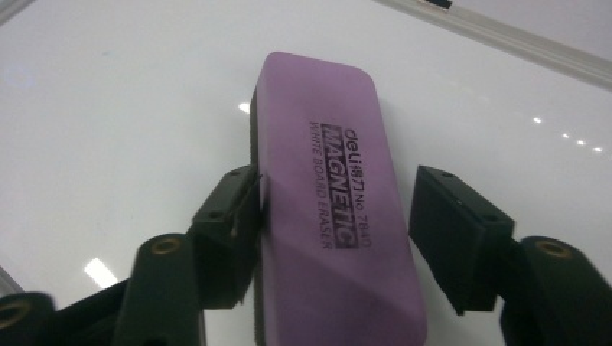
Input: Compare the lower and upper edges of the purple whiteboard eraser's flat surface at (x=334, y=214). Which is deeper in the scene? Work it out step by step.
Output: Normal (right, down, forward): [0.17, -0.47, -0.86]
Result: Upper
